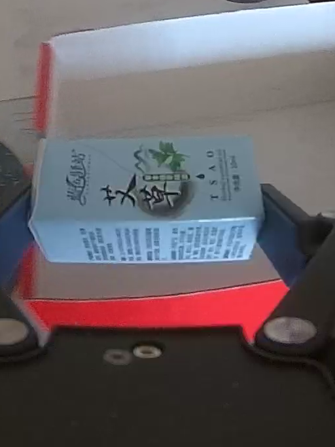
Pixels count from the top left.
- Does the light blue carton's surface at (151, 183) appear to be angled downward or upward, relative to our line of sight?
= Up.
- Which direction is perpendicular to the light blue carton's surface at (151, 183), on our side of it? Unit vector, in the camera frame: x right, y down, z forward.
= (0.01, -0.42, -0.91)
